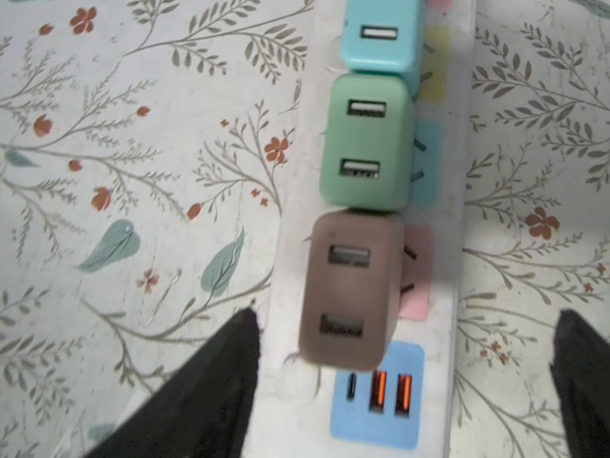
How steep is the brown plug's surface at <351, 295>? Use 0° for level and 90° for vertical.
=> 3°
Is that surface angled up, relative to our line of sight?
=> no
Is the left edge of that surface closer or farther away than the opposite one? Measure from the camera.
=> farther away
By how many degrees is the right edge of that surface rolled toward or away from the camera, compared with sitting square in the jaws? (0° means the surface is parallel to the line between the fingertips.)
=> toward the camera by 3°
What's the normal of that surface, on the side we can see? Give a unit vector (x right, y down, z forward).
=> (-0.29, 0.10, -0.95)
